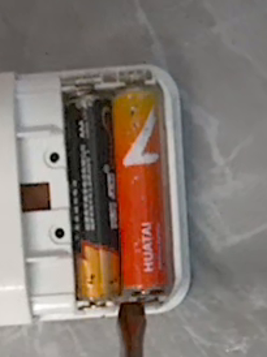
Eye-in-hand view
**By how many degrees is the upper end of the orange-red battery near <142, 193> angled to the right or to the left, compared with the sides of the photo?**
To the left by 4°

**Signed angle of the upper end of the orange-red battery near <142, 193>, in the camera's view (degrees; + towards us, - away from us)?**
-5

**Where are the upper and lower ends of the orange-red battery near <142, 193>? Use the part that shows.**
<134, 86> and <149, 297>

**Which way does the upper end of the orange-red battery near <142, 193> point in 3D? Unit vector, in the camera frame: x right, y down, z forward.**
[-0.07, -0.99, 0.09]

